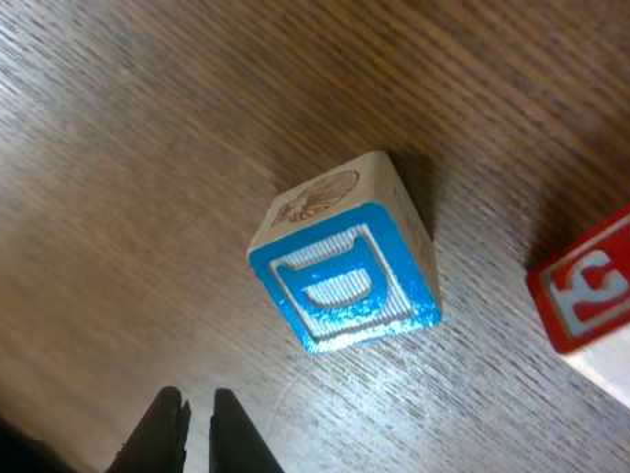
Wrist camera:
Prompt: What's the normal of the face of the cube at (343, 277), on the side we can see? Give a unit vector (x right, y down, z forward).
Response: x=-0.14, y=0.41, z=-0.90

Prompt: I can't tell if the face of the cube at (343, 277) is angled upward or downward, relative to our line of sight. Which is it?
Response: down

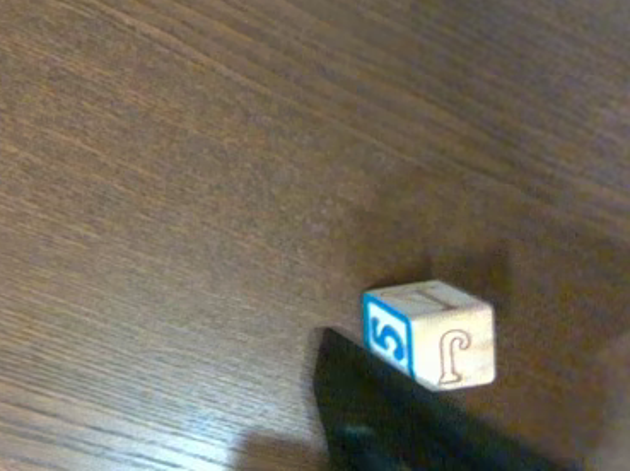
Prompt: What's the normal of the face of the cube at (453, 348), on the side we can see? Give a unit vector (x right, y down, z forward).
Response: x=0.45, y=0.22, z=-0.86

